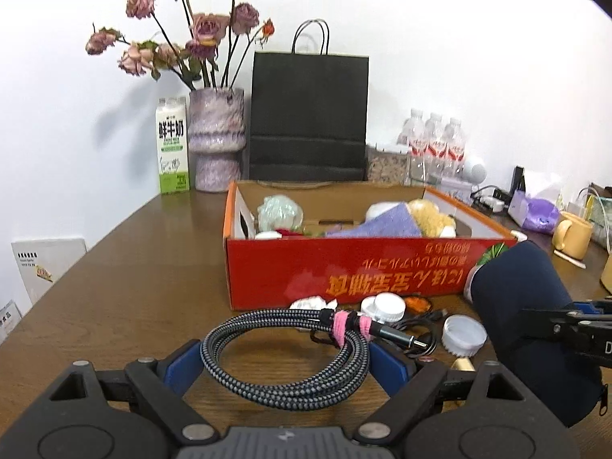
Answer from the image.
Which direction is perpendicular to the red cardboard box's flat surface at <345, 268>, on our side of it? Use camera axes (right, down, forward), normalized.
[0.18, 0.40, -0.90]
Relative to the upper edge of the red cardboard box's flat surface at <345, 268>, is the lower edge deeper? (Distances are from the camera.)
Yes.
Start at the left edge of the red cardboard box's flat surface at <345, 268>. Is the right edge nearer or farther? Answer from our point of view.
Farther.
